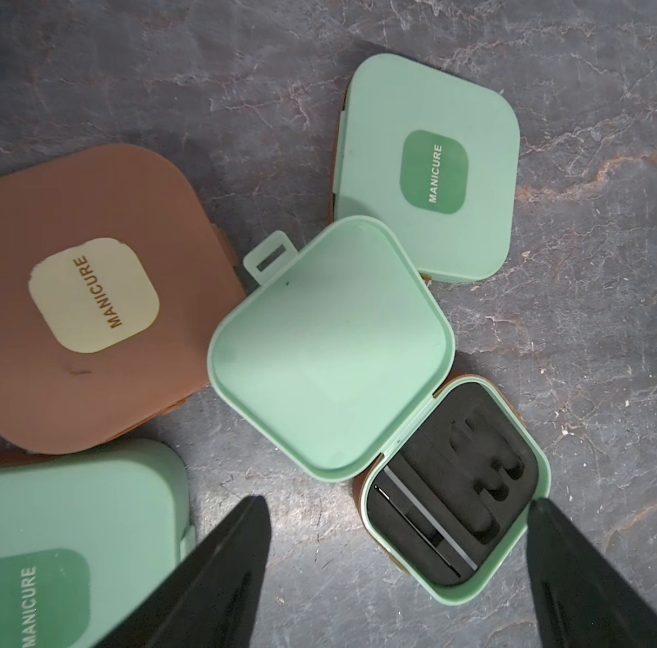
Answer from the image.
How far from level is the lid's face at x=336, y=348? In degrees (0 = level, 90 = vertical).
13 deg

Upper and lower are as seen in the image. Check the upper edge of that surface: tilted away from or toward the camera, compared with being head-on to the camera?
toward

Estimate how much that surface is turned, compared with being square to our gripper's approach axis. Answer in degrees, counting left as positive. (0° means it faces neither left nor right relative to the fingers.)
-28

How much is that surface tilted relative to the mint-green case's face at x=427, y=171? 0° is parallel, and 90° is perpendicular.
13 deg

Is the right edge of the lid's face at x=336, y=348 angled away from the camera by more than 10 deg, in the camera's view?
yep

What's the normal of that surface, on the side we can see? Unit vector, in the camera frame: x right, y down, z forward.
x=0.30, y=0.20, z=-0.93

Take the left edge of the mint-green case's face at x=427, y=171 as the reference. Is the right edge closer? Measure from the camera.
nope

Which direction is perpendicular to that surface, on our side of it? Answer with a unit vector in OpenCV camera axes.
x=0.14, y=0.04, z=-0.99

